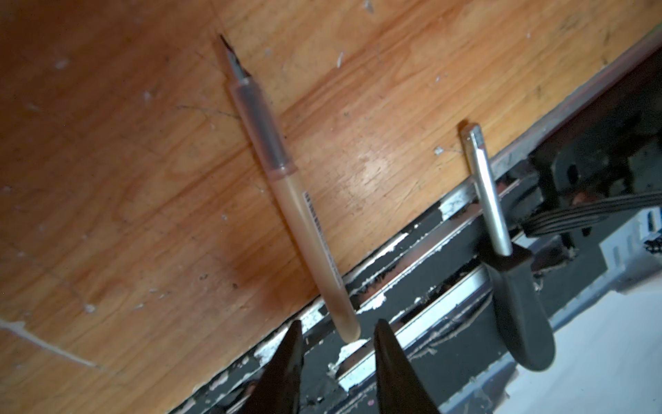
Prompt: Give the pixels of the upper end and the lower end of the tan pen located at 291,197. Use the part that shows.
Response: 221,35 and 354,340

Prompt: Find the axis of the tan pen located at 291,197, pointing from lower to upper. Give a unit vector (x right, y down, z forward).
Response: x=-0.36, y=-0.87, z=-0.34

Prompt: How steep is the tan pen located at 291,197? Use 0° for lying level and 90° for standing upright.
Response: 1°

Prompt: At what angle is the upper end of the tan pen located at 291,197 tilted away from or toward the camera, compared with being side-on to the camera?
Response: 20° toward the camera

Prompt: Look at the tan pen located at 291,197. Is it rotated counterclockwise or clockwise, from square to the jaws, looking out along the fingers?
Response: counterclockwise

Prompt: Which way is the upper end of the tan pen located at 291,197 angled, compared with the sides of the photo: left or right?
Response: left

